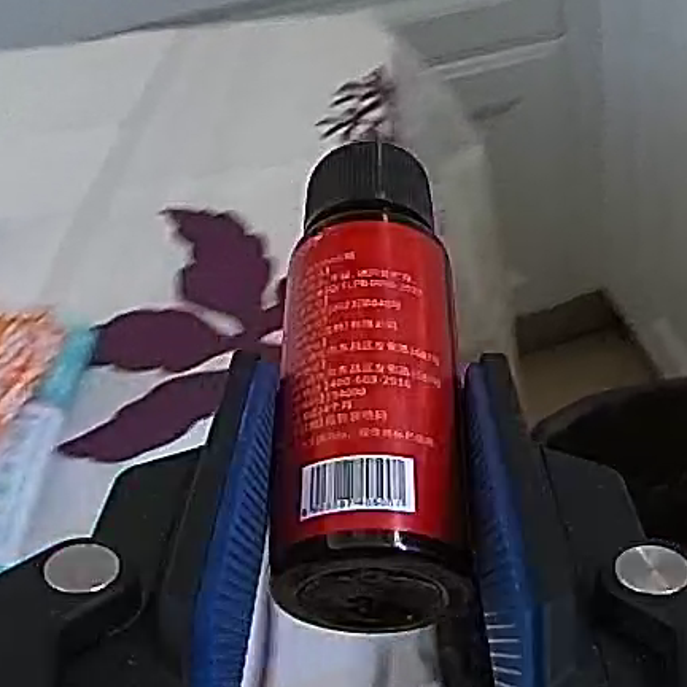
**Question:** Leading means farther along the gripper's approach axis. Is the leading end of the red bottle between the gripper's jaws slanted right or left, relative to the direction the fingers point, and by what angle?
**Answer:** left by 1°

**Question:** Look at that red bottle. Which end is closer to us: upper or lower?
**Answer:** the lower end

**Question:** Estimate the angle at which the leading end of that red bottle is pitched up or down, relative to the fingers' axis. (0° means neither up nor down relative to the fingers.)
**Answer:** up by 26°

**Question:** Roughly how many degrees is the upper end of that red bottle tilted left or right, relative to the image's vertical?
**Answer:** left by 1°

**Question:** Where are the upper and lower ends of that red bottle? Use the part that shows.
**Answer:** column 368, row 140 and column 374, row 632

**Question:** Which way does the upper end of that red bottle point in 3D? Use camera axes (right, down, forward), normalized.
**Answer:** (0.01, -0.79, 0.61)

